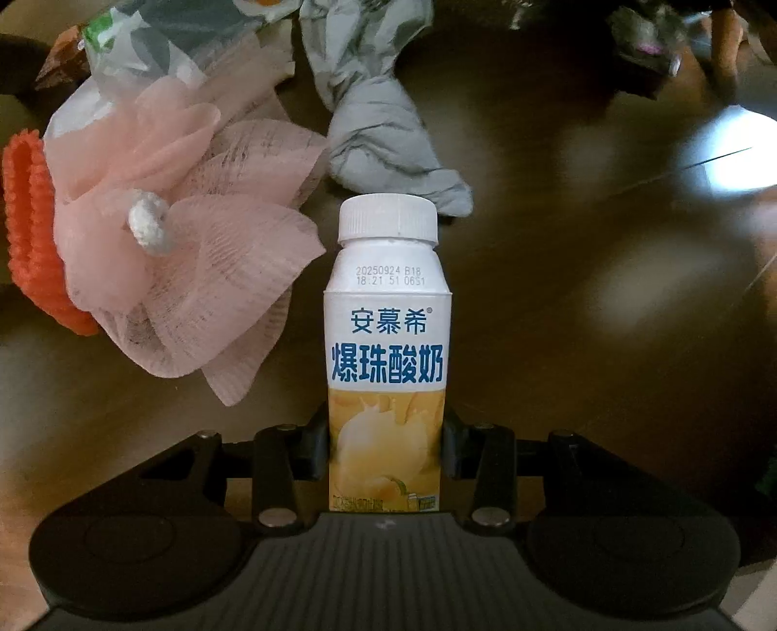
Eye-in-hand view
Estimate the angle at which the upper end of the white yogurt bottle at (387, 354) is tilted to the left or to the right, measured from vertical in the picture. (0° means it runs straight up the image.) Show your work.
Ends: upper (391, 193); lower (383, 513)
Result: To the right by 1 degree
